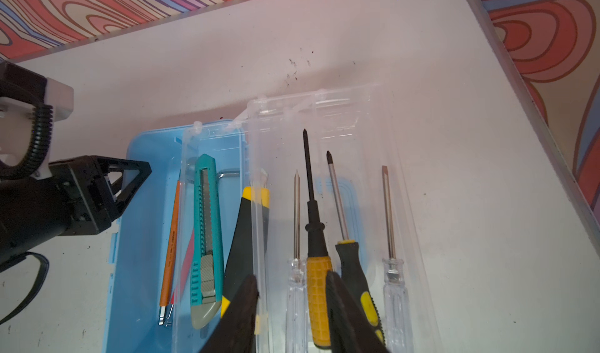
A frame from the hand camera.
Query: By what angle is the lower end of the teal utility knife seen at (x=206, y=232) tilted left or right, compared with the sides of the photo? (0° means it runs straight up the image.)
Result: Right by 1 deg.
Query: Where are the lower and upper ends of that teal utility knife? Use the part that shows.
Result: (x=208, y=326) and (x=205, y=154)
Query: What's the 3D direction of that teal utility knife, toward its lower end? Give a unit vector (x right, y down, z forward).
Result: (0.16, 0.95, -0.28)
